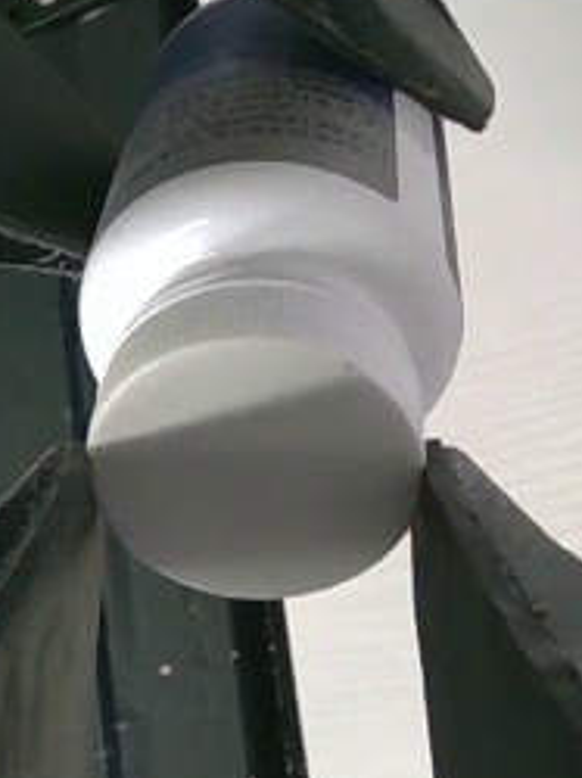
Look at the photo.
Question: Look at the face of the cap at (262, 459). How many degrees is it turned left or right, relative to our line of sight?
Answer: 3° left

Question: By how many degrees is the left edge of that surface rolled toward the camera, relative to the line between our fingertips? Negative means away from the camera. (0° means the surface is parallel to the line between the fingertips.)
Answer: -2

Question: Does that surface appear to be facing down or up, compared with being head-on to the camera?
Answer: down

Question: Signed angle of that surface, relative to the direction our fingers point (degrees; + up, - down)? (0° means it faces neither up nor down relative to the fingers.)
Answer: 19

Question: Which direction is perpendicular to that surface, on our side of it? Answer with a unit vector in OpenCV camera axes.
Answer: [-0.03, 0.56, -0.83]

